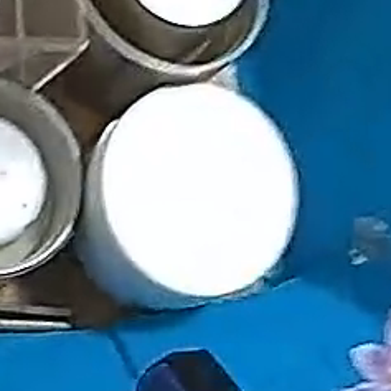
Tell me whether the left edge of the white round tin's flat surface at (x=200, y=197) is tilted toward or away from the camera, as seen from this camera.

Toward.

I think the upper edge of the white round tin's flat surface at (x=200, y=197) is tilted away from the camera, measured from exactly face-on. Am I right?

Yes.

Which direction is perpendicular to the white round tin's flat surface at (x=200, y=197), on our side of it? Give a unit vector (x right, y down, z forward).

[0.38, -0.23, -0.89]

